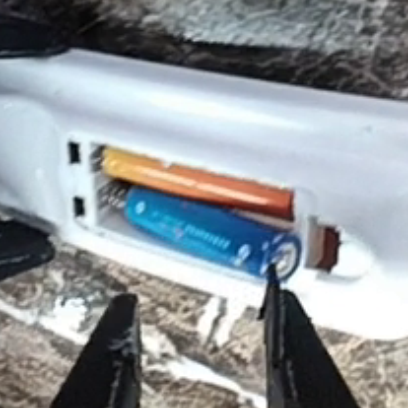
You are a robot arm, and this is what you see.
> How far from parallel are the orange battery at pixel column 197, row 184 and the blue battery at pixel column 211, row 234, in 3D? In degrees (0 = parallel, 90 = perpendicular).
5 deg.
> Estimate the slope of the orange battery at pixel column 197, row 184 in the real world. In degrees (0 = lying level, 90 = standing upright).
2 deg.
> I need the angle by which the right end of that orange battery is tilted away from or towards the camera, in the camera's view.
28 deg towards.
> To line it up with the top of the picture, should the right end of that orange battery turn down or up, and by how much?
Turn it 13 deg up.
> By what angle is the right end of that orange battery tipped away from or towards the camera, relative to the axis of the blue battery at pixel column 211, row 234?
2 deg away.
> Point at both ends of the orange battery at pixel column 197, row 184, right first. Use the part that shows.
column 295, row 206 and column 100, row 160
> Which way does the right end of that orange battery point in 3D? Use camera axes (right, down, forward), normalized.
[0.87, 0.22, -0.44]
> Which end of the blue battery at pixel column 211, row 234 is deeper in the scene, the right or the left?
Left.
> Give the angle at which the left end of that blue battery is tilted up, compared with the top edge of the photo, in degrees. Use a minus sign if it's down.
20
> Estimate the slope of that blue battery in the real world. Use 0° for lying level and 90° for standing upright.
7 deg.
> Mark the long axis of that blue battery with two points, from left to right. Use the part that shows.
column 123, row 201 and column 299, row 264
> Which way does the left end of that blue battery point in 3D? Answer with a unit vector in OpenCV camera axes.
[-0.83, -0.29, 0.47]
